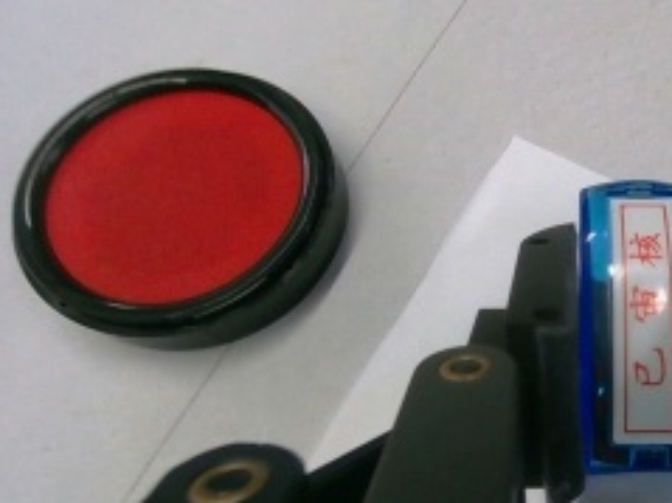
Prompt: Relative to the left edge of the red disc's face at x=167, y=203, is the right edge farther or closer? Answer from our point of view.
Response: Closer

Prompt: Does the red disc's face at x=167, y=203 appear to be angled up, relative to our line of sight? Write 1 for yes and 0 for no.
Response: 1

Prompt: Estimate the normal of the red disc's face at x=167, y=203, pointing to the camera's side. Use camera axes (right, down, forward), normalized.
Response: [-0.32, -0.43, -0.84]

